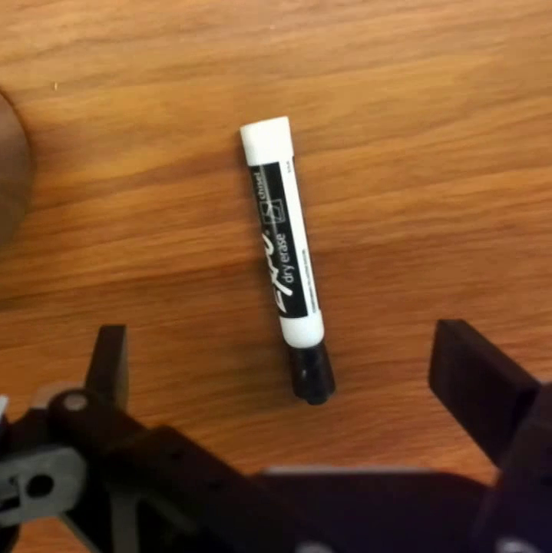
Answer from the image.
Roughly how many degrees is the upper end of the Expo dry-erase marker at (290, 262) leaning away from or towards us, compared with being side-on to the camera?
18° towards
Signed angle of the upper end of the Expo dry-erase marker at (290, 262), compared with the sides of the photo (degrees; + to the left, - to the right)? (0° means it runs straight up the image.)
11
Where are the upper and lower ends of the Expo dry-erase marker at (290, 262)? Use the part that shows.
(262, 120) and (318, 405)
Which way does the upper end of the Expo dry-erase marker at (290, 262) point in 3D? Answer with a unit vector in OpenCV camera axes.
x=-0.19, y=-0.93, z=-0.31
